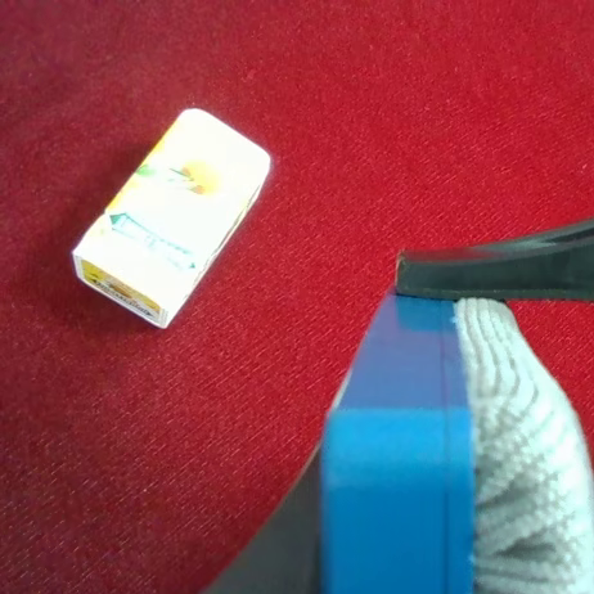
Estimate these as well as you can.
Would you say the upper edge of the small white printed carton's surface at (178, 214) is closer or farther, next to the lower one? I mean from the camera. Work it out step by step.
Normal (right, down, forward): [0.21, -0.25, -0.95]
Result: farther
